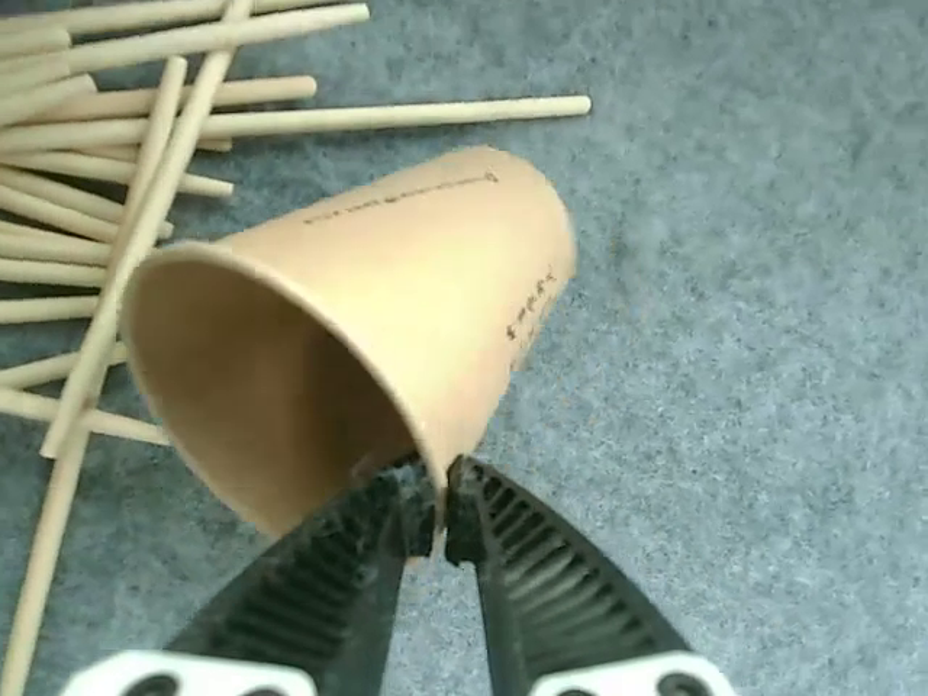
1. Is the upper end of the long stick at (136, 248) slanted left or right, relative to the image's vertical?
Right
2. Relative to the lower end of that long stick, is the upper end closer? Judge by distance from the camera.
Nope
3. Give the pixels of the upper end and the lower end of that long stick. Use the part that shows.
(223, 46) and (46, 457)
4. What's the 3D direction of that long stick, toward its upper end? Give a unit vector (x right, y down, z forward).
[0.28, -0.94, 0.21]
